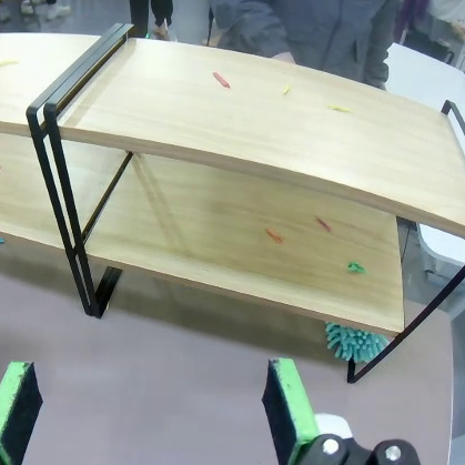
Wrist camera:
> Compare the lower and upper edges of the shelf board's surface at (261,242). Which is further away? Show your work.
Normal (right, down, forward): x=0.14, y=-0.64, z=-0.75
Result: The upper edge.
